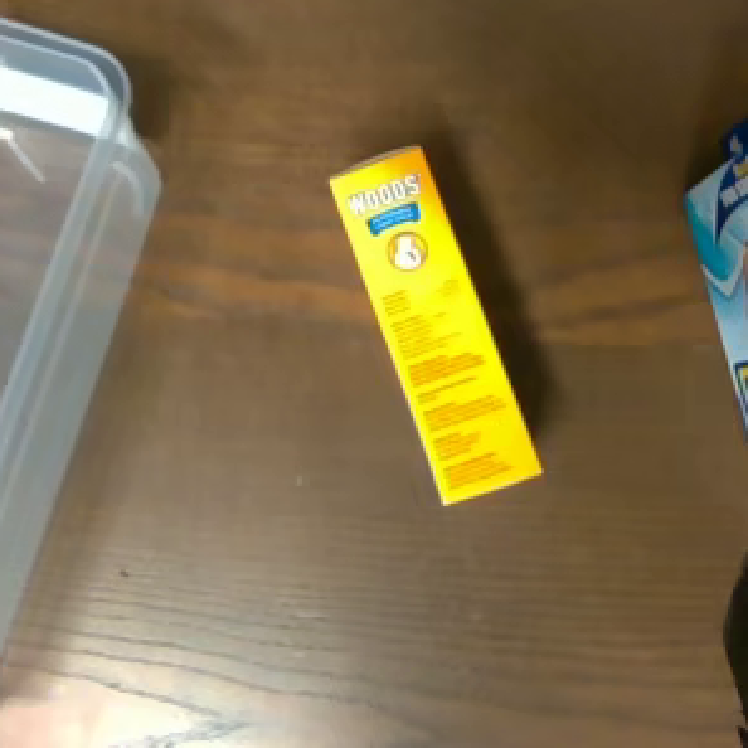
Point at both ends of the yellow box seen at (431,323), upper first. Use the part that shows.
(370,160) and (493,490)
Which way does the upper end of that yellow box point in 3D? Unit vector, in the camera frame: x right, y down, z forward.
(-0.33, -0.94, 0.08)
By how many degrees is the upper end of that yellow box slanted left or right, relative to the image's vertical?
20 deg left
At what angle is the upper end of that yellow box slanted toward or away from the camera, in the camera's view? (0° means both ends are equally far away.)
7 deg away
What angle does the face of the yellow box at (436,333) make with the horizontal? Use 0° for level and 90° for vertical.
3 deg
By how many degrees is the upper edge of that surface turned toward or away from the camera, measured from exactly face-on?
6 deg away
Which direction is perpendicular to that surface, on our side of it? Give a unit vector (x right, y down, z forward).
(-0.05, -0.06, -1.00)
